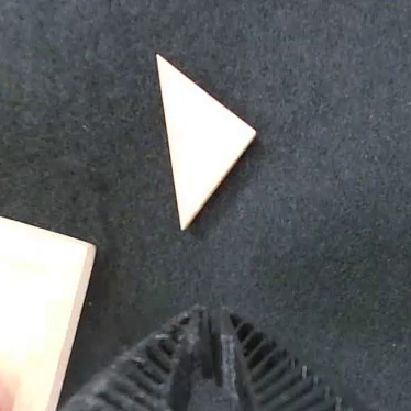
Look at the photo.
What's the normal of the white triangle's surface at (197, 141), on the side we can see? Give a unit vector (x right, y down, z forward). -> [-0.11, 0.02, -0.99]
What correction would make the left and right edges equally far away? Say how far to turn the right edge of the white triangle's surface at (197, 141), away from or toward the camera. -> Turn it 7 degrees away from the camera
